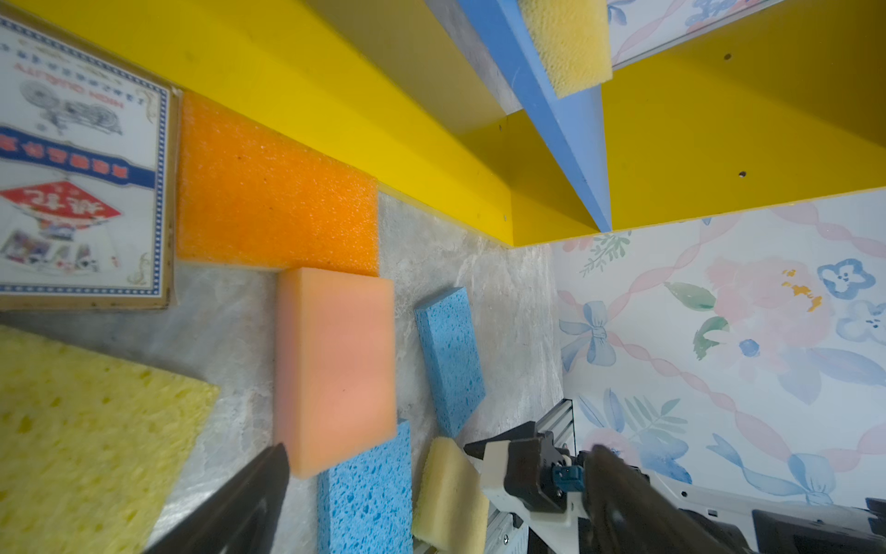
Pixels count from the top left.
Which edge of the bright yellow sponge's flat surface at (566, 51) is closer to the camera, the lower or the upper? the upper edge
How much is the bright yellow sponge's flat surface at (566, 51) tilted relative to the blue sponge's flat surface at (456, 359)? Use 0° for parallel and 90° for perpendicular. 87 deg
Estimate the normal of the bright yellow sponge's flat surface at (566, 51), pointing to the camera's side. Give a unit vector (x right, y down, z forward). [0.06, 0.99, -0.16]
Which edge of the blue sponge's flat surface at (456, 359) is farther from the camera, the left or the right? the right edge
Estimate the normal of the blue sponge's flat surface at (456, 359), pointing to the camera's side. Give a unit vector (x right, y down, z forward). [0.82, -0.09, -0.57]
